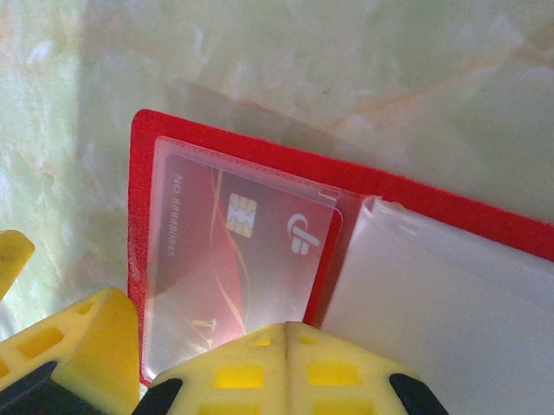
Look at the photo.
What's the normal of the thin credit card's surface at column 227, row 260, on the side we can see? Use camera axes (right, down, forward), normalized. x=-0.46, y=0.22, z=-0.86
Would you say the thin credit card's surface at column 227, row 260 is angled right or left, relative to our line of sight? left
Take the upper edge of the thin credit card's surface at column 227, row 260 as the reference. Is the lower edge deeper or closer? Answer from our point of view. deeper
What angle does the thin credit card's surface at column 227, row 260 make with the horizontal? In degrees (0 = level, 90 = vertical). 7 deg
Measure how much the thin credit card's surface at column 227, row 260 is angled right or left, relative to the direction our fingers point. left by 27 deg
